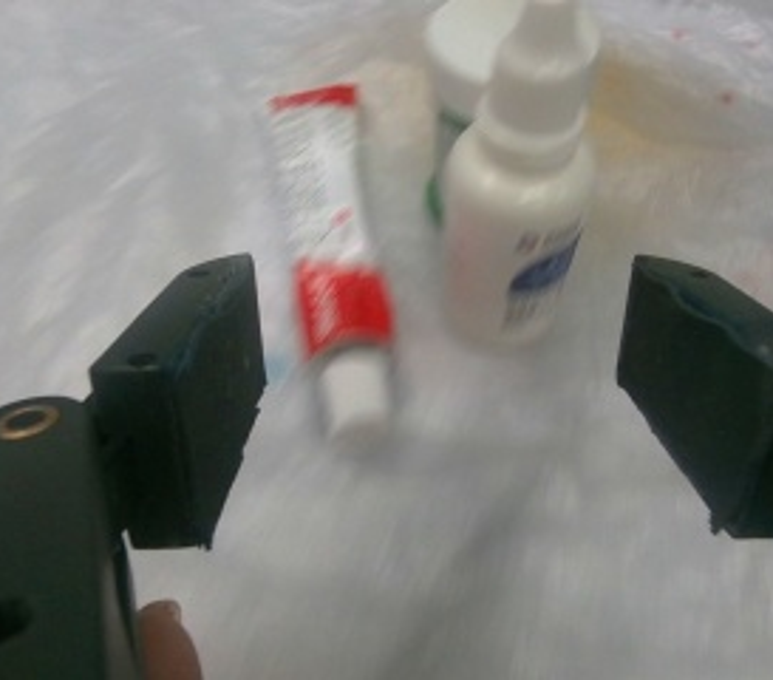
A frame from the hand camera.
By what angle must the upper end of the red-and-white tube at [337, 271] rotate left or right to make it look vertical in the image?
turn it right by 10 degrees

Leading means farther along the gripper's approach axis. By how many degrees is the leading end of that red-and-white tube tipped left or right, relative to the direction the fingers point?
left by 14 degrees

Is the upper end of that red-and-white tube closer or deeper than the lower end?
deeper

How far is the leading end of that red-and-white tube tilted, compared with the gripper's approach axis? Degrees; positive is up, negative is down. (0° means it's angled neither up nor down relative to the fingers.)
37

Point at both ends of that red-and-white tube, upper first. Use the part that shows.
[307, 88] and [366, 441]

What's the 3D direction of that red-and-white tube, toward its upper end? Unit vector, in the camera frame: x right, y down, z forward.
(-0.17, -0.80, 0.58)

